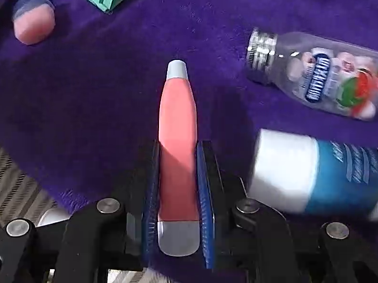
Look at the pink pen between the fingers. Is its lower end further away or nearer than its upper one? Nearer.
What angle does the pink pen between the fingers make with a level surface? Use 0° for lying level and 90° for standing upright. 1°.
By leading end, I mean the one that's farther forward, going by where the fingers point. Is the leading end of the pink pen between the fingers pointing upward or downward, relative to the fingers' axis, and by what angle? 45° up.
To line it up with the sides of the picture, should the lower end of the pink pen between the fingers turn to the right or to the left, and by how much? Turn it 1° left.
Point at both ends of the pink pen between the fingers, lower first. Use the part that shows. x=180, y=256 and x=176, y=60
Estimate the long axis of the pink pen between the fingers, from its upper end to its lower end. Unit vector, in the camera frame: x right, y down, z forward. x=0.03, y=0.96, z=-0.29
